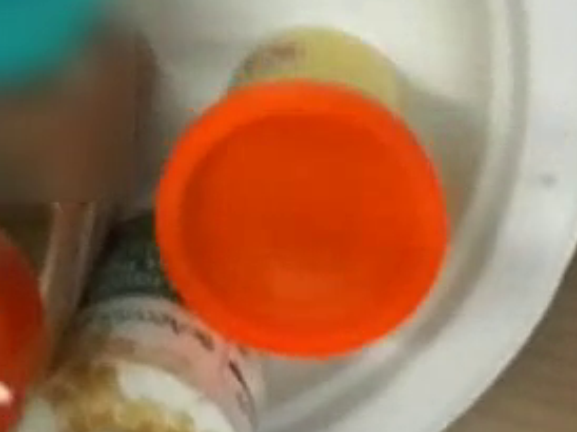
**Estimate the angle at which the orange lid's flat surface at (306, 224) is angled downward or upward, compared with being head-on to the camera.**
down by 18°

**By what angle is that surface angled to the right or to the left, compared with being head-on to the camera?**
left by 4°

